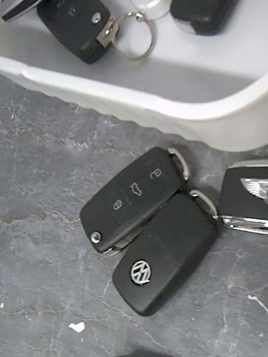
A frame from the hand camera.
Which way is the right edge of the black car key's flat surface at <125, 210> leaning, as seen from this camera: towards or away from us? towards us
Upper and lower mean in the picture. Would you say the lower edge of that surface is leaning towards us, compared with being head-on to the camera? yep
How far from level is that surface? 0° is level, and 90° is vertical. 4°
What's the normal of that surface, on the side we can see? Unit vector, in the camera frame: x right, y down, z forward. x=-0.48, y=-0.31, z=-0.82
